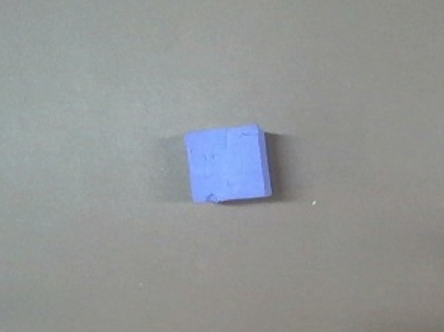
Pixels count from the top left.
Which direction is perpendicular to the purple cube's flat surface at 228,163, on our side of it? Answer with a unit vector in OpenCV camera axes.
[-0.18, -0.02, -0.98]
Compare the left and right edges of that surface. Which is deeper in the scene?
left
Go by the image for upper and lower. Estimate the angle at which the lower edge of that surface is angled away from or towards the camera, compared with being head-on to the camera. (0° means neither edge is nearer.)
1° towards
